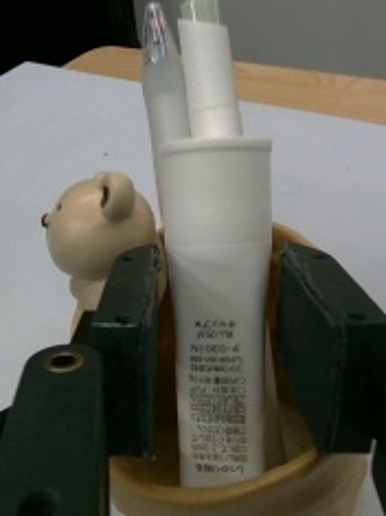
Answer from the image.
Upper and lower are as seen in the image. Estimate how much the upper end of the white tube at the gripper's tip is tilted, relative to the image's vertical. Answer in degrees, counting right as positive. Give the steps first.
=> Ends: upper 212,138; lower 222,486
Result: -2
